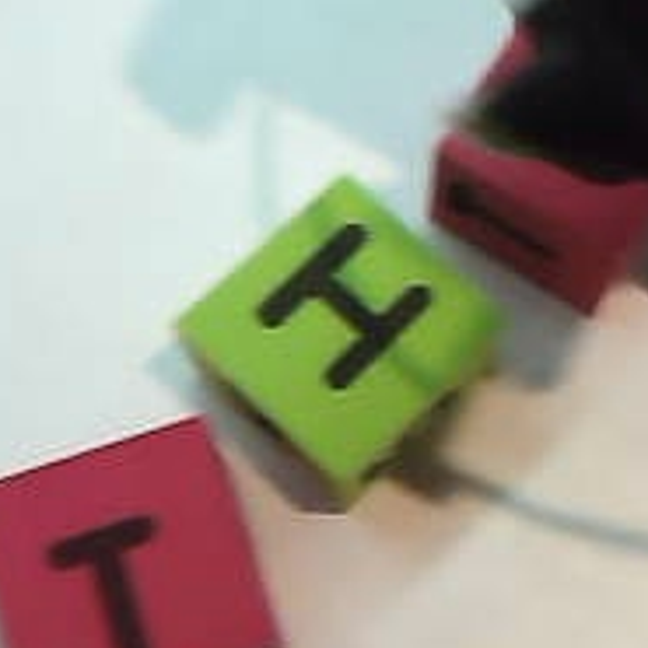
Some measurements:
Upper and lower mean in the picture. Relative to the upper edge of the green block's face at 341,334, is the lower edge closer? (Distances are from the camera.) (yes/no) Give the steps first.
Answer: Normal (right, down, forward): x=-0.03, y=-0.25, z=-0.97
Result: Yes
